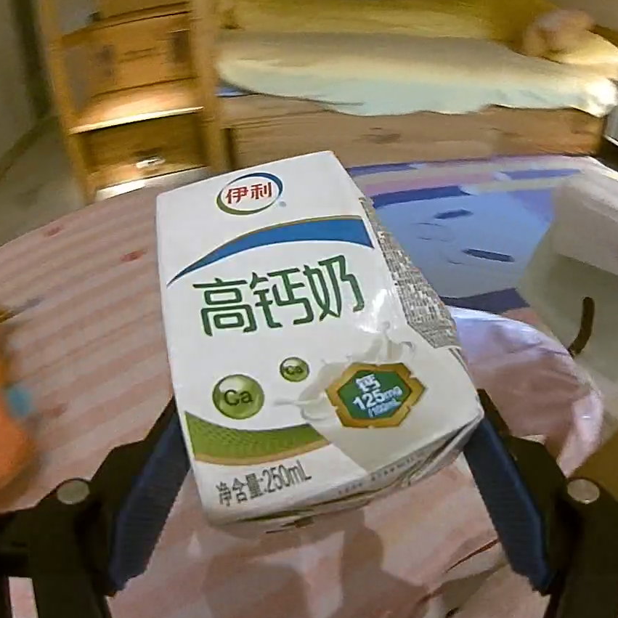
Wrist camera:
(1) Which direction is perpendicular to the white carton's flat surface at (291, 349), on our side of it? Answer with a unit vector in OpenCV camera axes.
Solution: [-0.01, -0.53, -0.85]
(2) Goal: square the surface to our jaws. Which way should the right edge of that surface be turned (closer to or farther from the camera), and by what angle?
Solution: Turn it closer to the camera by 1 degree
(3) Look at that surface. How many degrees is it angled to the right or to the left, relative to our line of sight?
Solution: Left by 3 degrees
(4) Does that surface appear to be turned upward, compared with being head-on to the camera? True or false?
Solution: True
